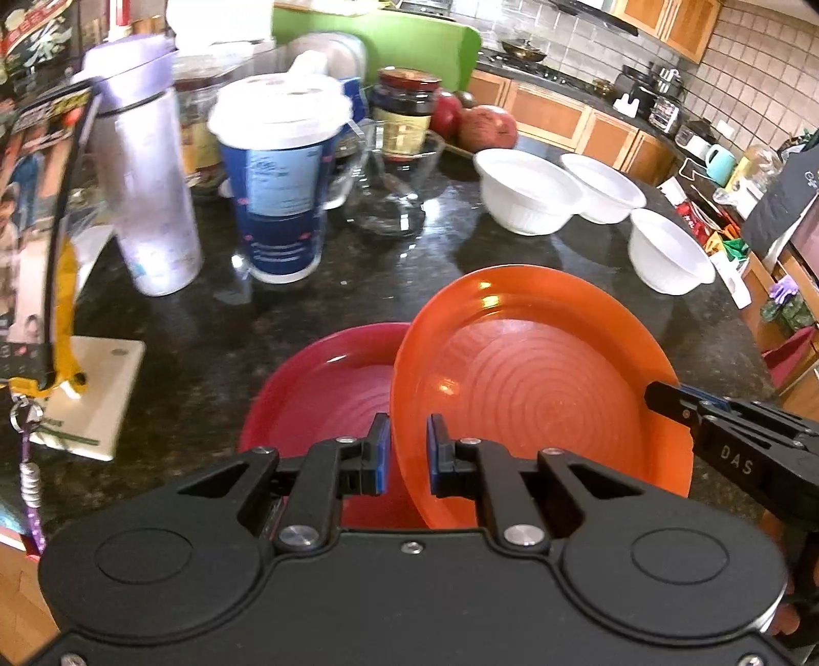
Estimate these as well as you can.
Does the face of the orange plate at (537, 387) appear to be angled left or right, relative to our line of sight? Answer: Right
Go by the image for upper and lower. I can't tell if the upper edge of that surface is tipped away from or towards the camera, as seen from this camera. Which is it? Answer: Away from the camera
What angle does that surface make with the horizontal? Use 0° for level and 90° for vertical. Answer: 6°
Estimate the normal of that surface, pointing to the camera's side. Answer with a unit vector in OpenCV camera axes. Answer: [0.18, -0.54, -0.82]
